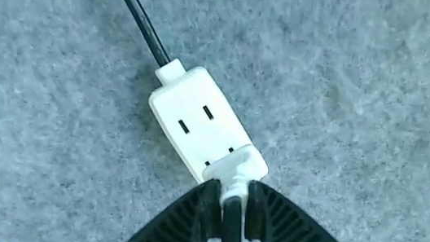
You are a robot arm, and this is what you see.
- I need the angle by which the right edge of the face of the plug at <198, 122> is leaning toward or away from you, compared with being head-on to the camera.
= toward by 4°
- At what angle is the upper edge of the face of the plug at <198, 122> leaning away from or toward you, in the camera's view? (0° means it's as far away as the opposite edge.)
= toward by 9°
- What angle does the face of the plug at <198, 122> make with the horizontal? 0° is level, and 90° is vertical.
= 2°
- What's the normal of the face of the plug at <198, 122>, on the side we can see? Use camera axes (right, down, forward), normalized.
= [-0.02, 0.15, -0.99]
